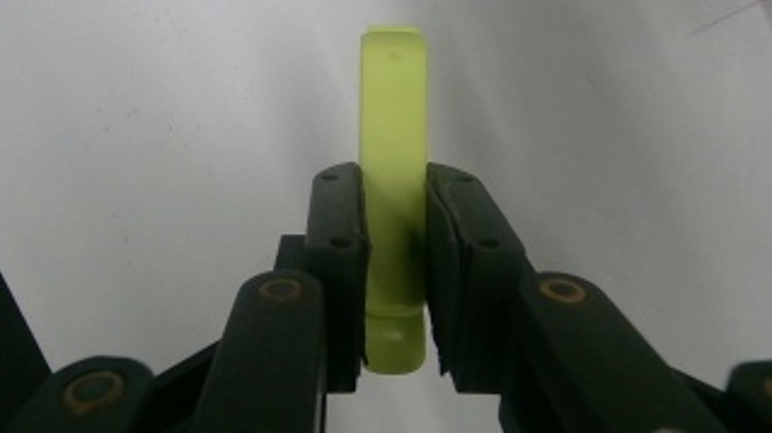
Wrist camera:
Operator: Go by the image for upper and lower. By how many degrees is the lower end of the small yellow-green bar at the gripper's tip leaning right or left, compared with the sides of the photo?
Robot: 1 degree right.
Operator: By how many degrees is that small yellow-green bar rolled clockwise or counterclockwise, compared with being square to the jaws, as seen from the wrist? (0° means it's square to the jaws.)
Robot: 2 degrees counterclockwise.
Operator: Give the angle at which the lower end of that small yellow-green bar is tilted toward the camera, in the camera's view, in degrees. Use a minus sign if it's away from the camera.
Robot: -10
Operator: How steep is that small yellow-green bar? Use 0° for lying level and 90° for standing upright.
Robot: 4 degrees.
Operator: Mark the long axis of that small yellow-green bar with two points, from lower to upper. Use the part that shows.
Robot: [397, 373] and [390, 27]
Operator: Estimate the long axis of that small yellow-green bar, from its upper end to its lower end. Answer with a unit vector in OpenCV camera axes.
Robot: [0.02, 0.98, 0.19]
